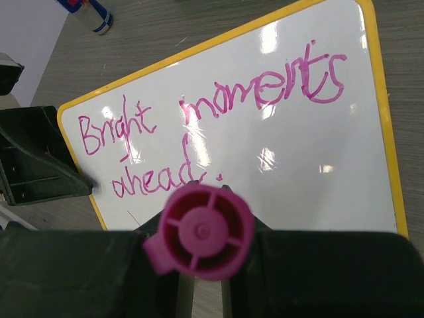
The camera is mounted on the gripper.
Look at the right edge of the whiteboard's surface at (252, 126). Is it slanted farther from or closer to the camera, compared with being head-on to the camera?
Closer.
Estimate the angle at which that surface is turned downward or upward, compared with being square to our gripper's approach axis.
Up by 30 deg.
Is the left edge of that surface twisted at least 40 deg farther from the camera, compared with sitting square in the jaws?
No.
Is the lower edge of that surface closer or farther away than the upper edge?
Farther away.
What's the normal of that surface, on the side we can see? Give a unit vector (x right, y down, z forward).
[-0.40, 0.31, -0.86]
